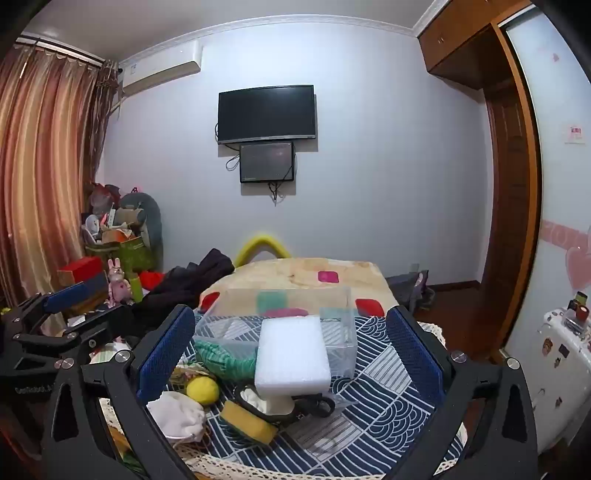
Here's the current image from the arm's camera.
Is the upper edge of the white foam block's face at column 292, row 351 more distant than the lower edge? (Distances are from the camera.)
Yep.

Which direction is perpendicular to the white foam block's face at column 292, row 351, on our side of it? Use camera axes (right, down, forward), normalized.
[-0.11, -0.94, -0.34]

